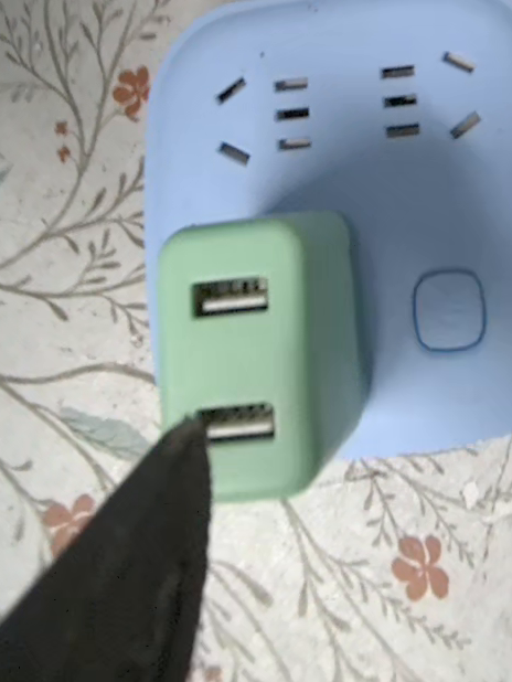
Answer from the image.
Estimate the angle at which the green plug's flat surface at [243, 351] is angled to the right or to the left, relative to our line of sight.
18° left
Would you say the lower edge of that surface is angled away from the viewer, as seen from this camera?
yes
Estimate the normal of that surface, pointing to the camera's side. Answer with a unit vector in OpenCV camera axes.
[-0.29, 0.16, -0.94]
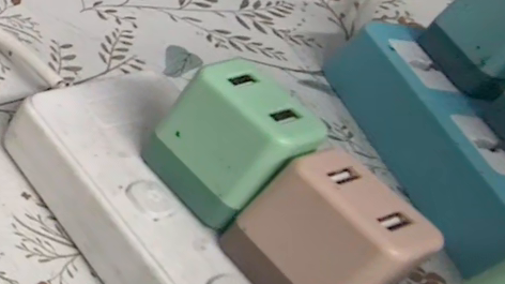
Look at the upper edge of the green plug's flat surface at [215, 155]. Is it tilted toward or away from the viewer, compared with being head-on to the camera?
toward
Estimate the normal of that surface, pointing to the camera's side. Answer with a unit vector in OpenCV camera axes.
[-0.54, 0.23, -0.81]
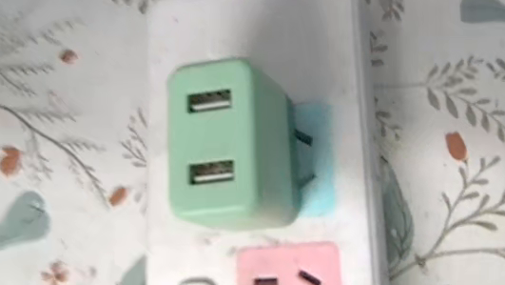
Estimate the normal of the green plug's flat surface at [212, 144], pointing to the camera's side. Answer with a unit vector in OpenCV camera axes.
[-0.27, -0.16, -0.95]
